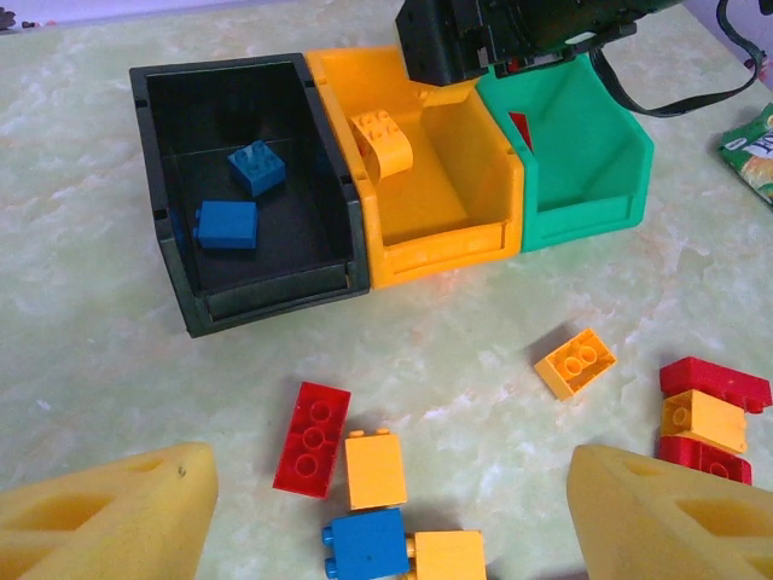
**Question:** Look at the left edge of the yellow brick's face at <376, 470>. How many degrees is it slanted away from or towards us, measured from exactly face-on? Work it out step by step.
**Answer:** Normal (right, down, forward): x=0.15, y=-0.46, z=-0.87
Result: 8 degrees towards

